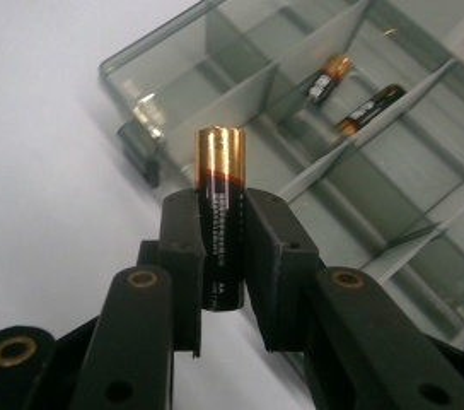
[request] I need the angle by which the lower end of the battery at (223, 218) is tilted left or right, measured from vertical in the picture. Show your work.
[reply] Ends: lower (224, 310); upper (222, 127)
Result: Right by 1°
